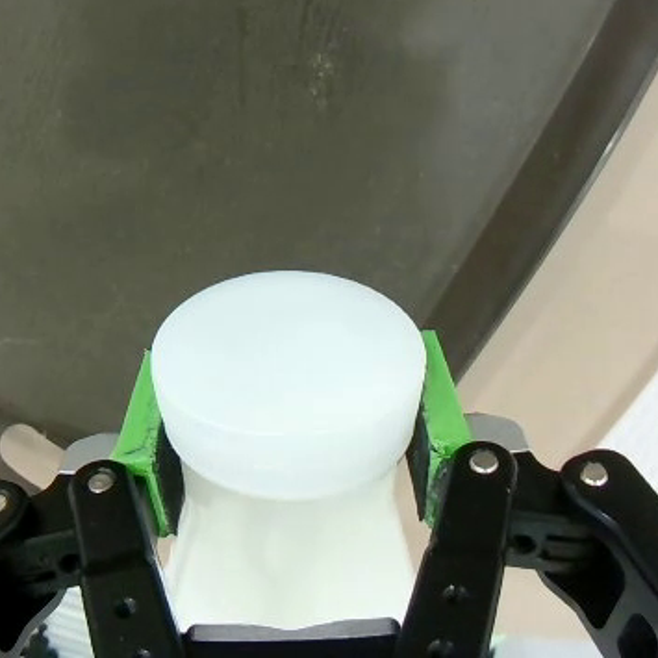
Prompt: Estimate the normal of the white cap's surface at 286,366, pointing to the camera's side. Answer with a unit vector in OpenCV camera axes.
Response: x=0.05, y=-0.78, z=-0.63

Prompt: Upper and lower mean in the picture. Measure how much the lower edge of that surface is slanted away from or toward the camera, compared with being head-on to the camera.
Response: toward by 48°

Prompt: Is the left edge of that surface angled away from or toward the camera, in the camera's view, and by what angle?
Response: toward by 1°

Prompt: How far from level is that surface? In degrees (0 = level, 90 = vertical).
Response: 86°

